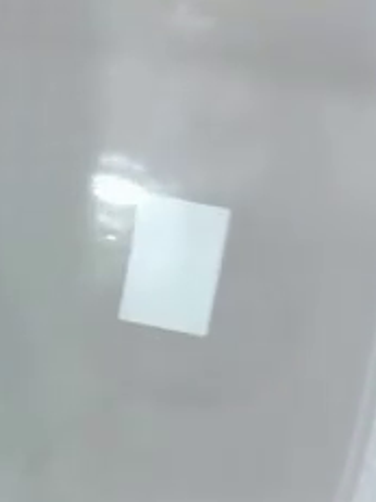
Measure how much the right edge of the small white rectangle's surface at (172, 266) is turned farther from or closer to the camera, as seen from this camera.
0 degrees
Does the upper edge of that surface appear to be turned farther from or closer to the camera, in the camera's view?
Closer
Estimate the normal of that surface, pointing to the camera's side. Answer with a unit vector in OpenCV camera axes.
[0.02, 0.15, -0.99]
